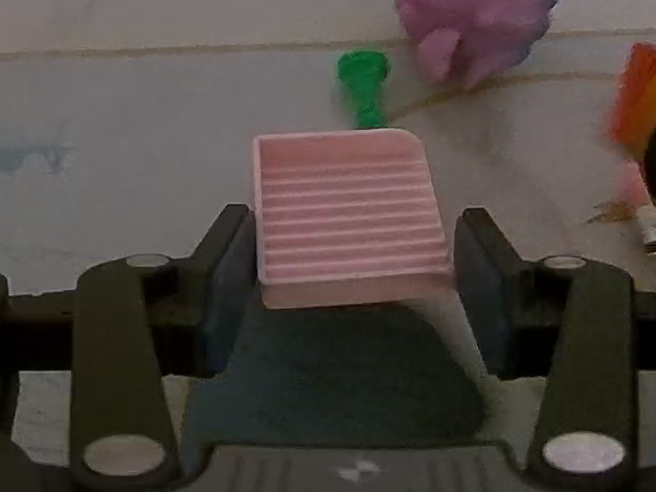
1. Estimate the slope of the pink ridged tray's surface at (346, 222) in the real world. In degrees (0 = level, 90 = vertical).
8 degrees.
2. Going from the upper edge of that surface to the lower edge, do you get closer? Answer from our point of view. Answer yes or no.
Yes.
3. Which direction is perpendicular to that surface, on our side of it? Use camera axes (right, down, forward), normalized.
x=0.04, y=-0.65, z=-0.76
